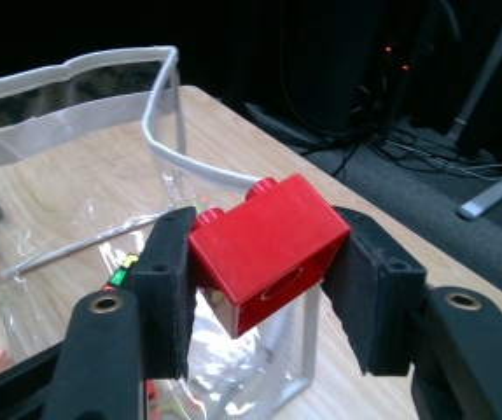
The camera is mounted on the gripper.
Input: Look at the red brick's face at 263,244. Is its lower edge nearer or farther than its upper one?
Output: Nearer
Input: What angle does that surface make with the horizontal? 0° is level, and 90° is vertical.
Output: 20°
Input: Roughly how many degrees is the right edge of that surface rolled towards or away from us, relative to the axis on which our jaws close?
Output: 0°
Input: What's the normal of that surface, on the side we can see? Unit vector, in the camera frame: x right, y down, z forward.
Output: (0.06, -0.48, -0.87)
